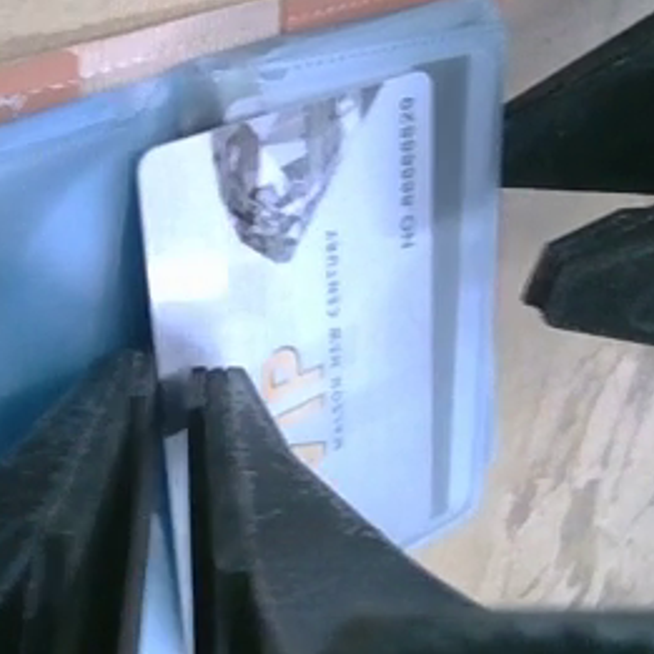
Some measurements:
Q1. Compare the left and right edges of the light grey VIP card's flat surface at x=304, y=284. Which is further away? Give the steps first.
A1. Normal (right, down, forward): (0.68, 0.30, -0.67)
Result: The right edge

